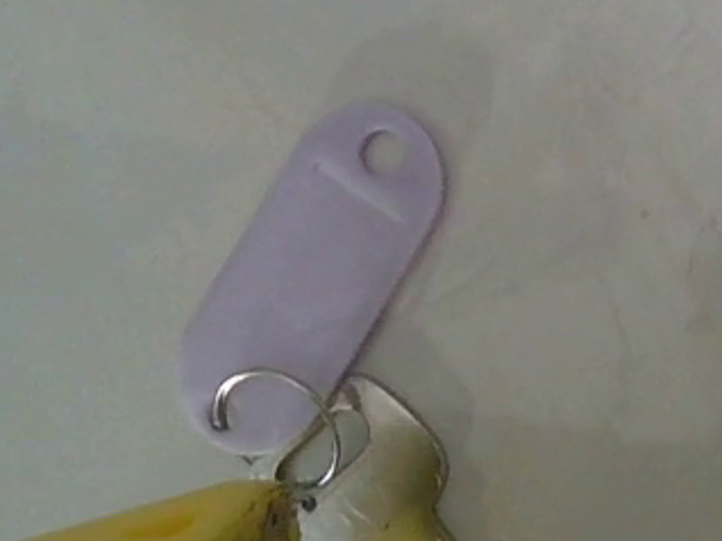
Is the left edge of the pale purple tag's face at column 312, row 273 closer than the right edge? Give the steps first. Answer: Normal (right, down, forward): (-0.46, -0.02, -0.89)
Result: no
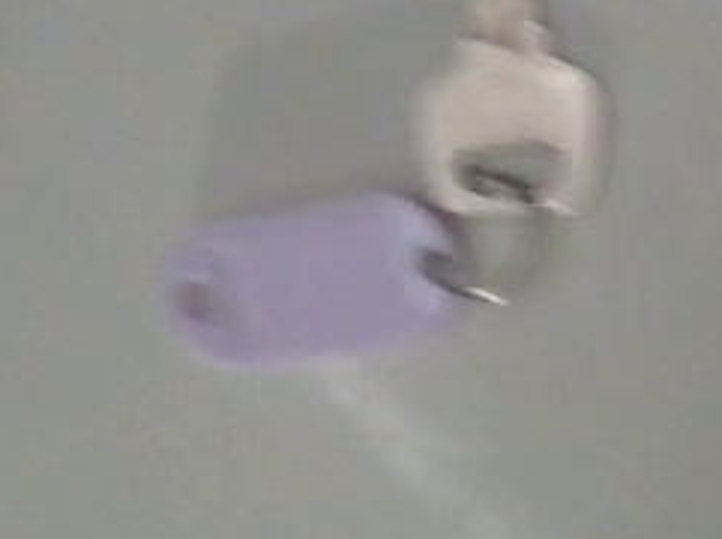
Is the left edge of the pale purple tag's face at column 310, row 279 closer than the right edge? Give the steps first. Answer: Normal (right, down, forward): (-0.52, 0.05, -0.85)
Result: no
